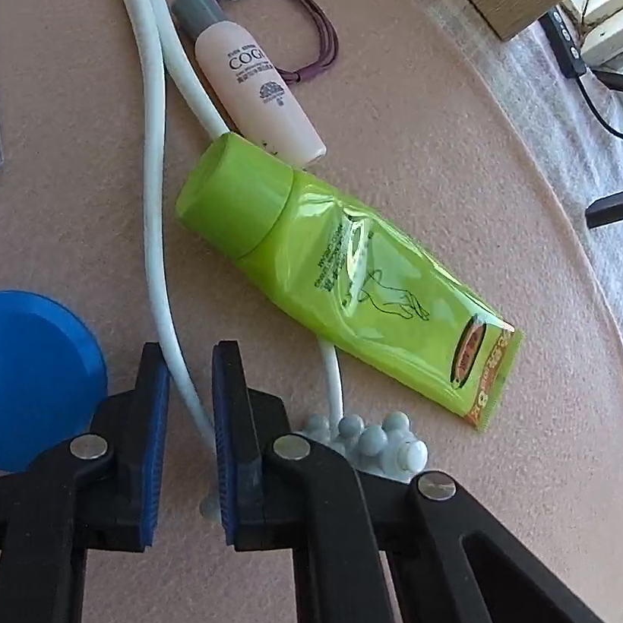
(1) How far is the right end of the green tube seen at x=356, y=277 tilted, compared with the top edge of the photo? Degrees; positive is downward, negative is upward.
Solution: 37
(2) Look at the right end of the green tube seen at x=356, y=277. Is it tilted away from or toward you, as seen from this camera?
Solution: Away.
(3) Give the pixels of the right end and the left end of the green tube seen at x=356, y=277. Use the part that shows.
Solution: x=508, y=396 and x=196, y=164
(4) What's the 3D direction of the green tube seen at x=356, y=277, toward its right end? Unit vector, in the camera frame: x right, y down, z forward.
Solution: [0.70, 0.44, 0.56]
